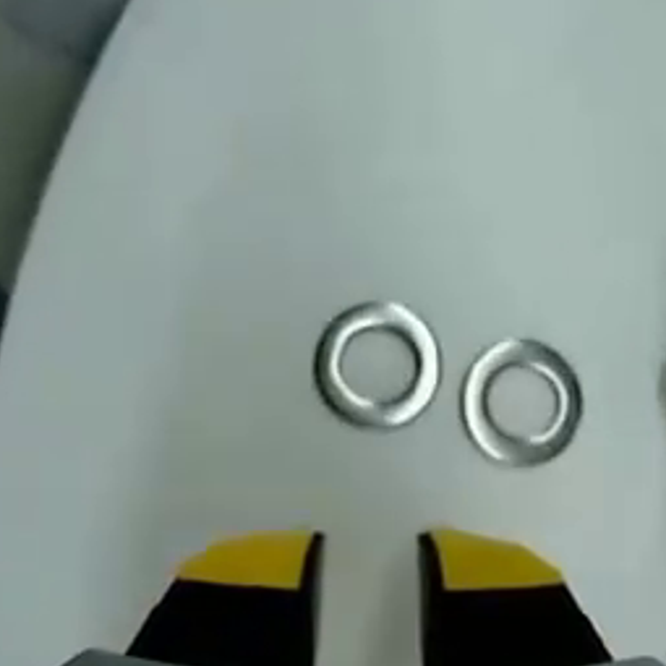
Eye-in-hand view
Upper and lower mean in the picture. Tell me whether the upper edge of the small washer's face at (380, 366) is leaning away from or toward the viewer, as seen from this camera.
Away

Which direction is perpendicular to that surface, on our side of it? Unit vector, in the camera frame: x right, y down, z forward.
x=-0.05, y=-0.28, z=-0.96

